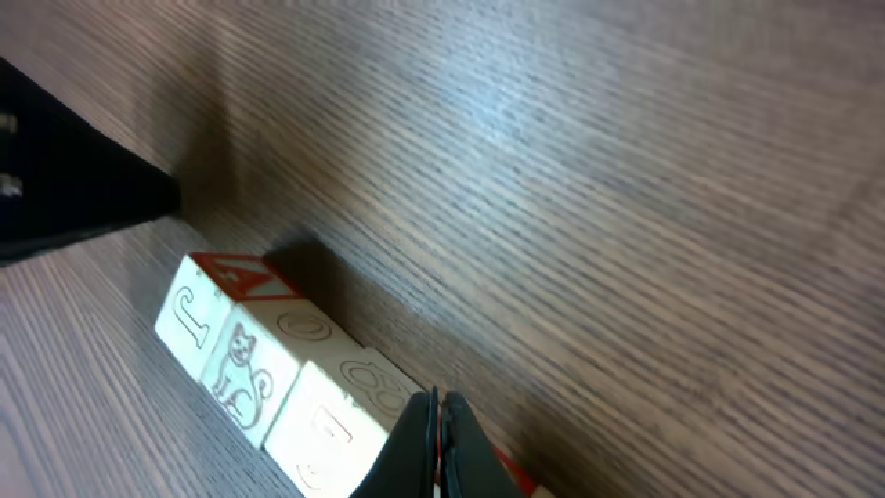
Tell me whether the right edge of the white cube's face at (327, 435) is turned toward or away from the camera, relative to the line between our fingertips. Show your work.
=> Normal (right, down, forward): (-0.45, -0.07, -0.89)
Line between the fingertips: (1.00, 0.01, 0.00)
Result: Toward
